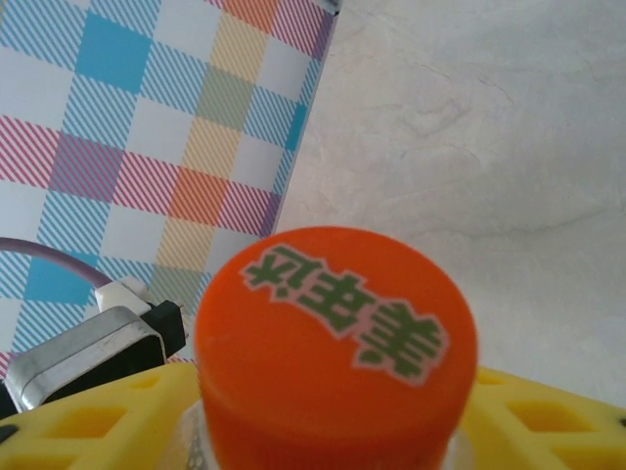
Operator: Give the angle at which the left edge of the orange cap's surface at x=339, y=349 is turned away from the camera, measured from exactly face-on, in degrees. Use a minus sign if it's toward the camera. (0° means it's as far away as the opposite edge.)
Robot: -3
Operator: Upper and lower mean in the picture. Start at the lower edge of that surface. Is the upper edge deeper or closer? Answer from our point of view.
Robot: Deeper.
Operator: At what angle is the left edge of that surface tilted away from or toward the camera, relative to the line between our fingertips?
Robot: 0 degrees.
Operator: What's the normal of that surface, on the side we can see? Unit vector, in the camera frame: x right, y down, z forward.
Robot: x=0.00, y=-0.71, z=-0.70
